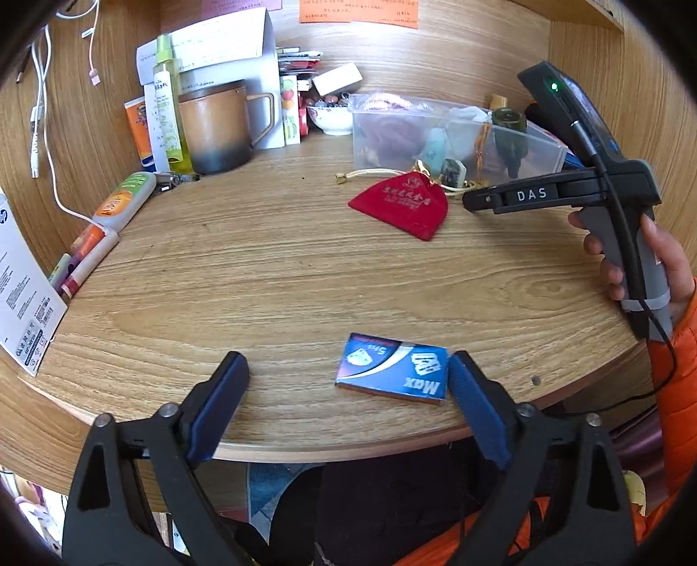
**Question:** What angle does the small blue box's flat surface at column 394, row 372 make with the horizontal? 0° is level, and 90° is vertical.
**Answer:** 2°

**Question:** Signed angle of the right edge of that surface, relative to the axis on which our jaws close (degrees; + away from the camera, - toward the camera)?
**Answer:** -3

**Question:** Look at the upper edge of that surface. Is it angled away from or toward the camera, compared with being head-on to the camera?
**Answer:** away from the camera

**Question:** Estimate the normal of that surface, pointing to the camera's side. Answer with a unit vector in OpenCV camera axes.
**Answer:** (-0.03, -0.68, -0.73)

